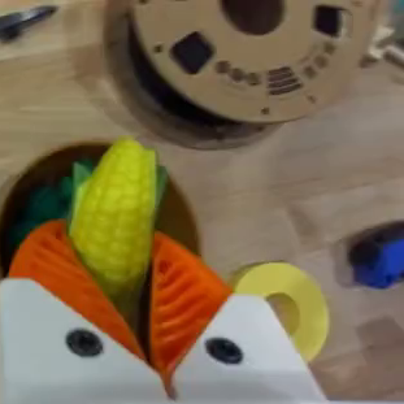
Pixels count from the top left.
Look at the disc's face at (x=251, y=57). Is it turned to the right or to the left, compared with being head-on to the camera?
Right.

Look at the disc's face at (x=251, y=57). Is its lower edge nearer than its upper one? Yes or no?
Yes.

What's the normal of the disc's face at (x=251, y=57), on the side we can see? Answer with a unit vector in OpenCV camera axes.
[0.49, -0.32, -0.81]

